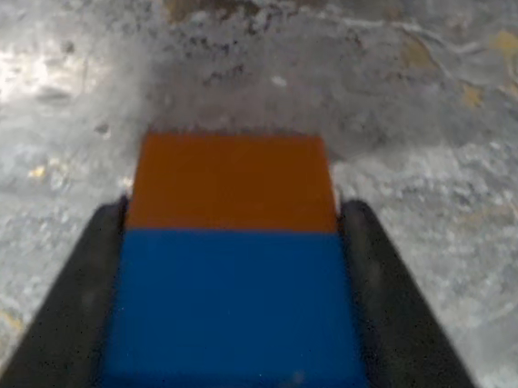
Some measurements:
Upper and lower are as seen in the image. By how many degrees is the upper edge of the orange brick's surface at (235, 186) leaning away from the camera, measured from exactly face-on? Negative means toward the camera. 43
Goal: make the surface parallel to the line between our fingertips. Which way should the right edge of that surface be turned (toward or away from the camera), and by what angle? turn it toward the camera by 3 deg
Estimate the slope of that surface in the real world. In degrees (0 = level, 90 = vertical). 86 deg
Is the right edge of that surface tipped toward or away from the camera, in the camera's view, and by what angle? away by 5 deg
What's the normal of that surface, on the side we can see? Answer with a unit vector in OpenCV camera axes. [0.08, -0.67, -0.73]
